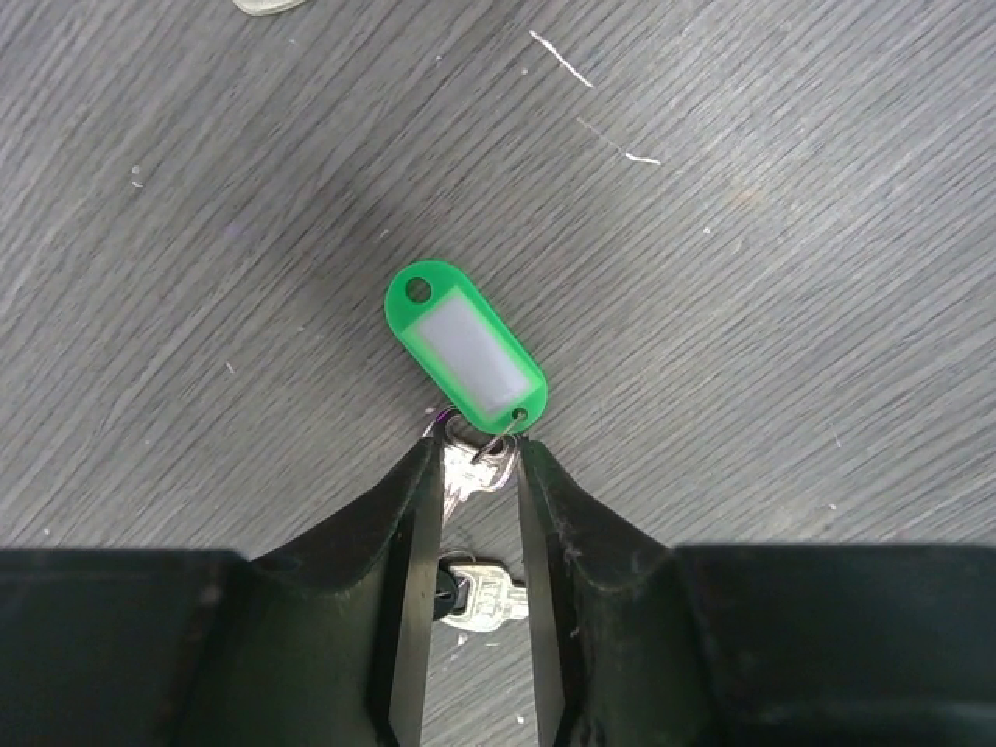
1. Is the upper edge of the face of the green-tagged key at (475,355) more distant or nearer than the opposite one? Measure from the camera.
nearer
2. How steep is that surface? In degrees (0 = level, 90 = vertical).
4°
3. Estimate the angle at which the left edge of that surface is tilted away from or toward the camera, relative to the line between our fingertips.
1° away
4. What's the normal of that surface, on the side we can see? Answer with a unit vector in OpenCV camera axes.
(-0.01, 0.29, -0.96)
